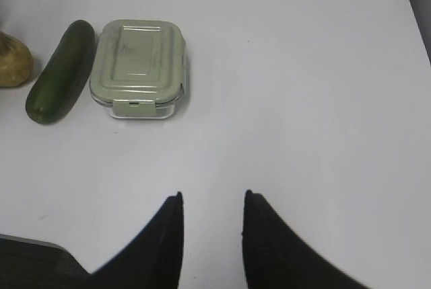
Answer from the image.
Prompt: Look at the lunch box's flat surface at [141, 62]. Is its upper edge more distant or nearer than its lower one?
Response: More distant.

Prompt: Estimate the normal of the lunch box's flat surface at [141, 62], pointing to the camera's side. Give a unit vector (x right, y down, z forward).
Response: (0.09, -0.55, -0.83)

